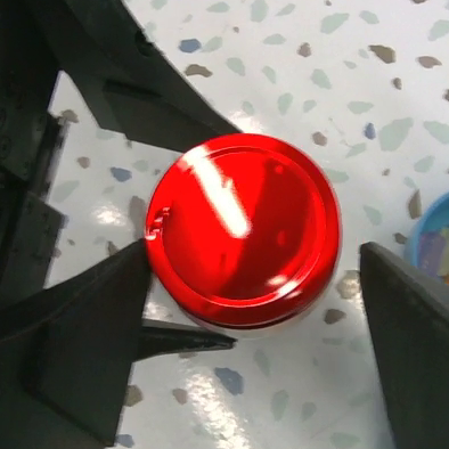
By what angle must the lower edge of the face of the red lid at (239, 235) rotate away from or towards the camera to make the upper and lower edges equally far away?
turn it 10° away from the camera
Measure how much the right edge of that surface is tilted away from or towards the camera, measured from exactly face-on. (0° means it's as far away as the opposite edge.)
8° towards the camera
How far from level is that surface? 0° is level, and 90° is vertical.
2°
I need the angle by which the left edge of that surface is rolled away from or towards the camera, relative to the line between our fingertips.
6° away from the camera
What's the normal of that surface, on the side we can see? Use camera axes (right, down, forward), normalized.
(-0.18, -0.20, -0.96)
